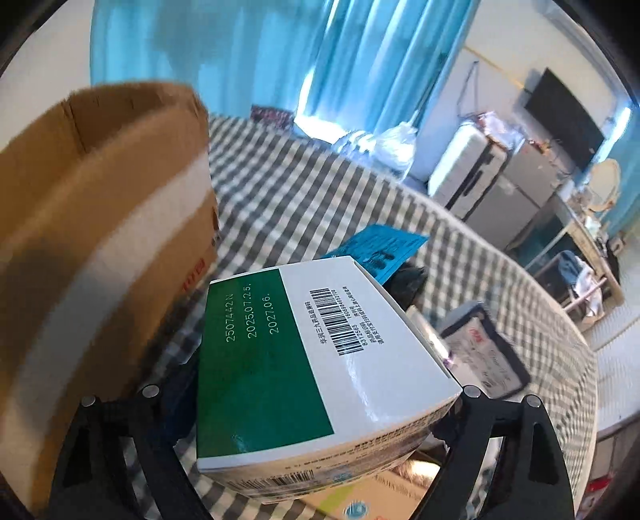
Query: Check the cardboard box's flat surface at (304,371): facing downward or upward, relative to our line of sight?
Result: upward
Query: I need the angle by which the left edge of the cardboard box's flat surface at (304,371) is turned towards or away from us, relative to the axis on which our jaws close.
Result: 4 degrees away from us
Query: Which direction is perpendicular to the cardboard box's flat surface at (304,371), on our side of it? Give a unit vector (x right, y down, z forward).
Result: [-0.04, -0.87, -0.49]
